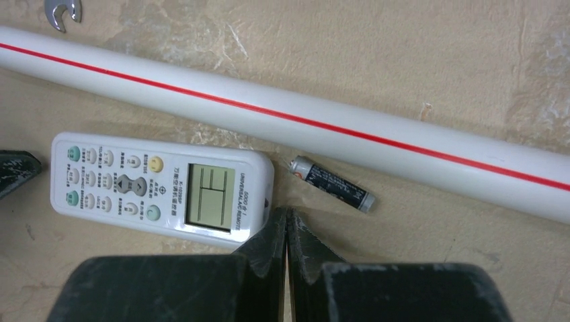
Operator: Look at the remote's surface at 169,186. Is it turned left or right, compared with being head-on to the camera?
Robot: Left.
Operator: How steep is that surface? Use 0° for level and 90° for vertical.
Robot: 0°.
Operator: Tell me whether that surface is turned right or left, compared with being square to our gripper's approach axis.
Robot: Left.
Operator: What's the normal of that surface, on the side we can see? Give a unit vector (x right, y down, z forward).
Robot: (-0.26, 0.04, -0.96)
